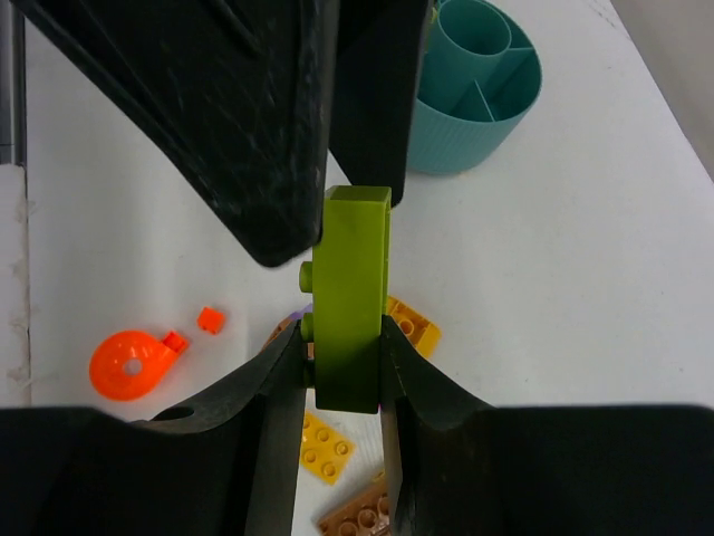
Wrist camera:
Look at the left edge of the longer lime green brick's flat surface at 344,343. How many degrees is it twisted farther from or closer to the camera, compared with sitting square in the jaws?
Farther from the camera by 7 degrees
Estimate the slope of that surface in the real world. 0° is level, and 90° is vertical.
46 degrees
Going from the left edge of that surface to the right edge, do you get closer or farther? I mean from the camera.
Closer
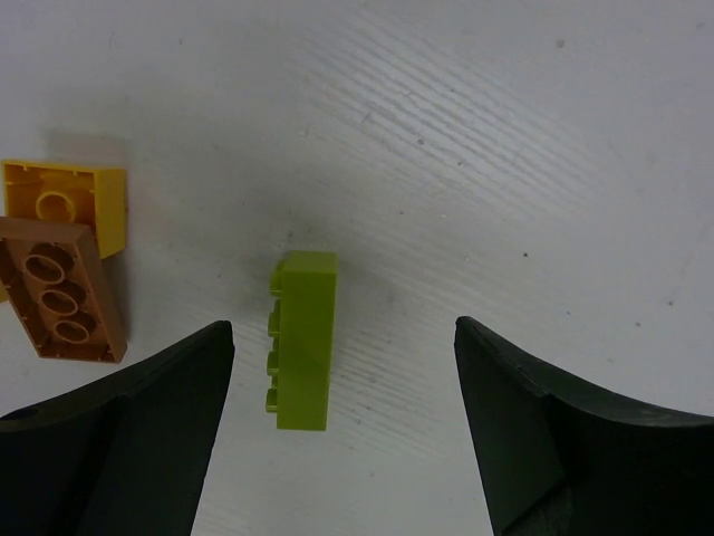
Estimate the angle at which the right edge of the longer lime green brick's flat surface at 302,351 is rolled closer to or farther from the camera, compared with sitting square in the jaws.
Farther from the camera by 3 degrees
